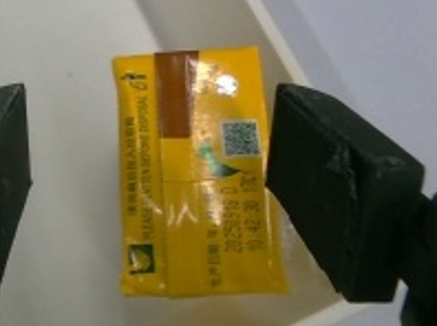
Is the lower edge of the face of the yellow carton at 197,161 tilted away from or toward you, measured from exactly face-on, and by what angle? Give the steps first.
Normal (right, down, forward): (0.18, -0.19, -0.97)
Result: toward by 11 degrees

